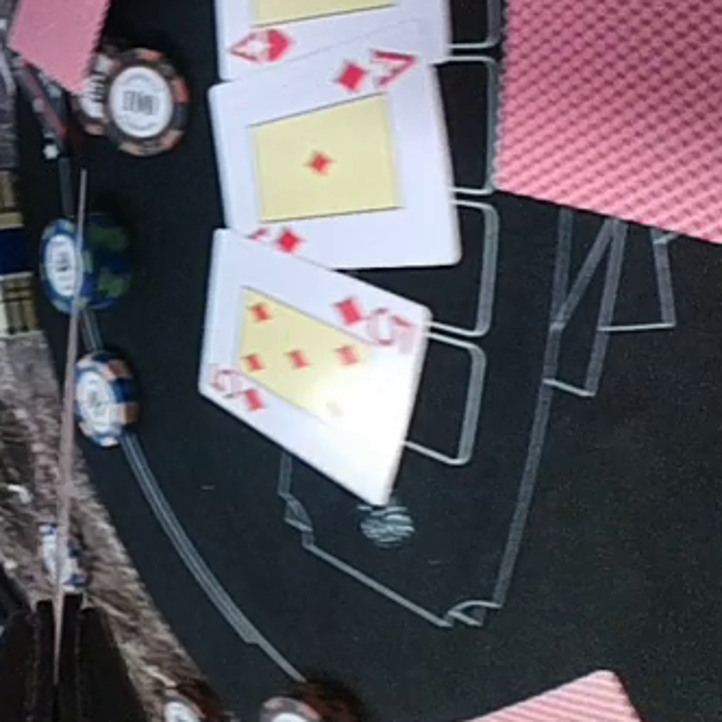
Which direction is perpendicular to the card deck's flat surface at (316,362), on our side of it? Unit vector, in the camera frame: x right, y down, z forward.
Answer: [-0.63, 0.20, -0.75]
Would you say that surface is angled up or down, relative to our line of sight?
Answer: Down.
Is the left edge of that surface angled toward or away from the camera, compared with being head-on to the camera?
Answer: Away from the camera.
